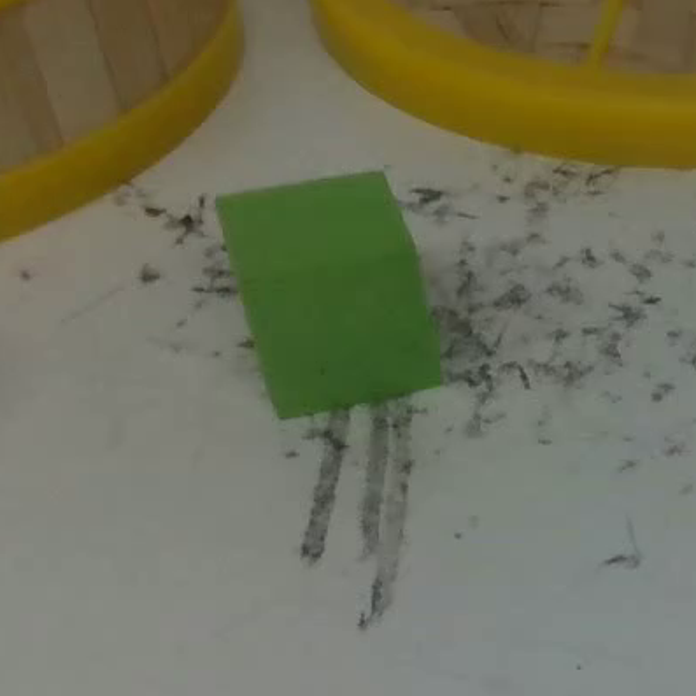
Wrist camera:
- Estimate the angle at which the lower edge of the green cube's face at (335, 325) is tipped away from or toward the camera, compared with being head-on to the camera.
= 31 degrees away from the camera
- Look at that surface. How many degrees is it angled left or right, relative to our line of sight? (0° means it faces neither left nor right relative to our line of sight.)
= 7 degrees right
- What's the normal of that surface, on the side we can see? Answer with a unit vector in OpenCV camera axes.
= (0.11, 0.53, -0.84)
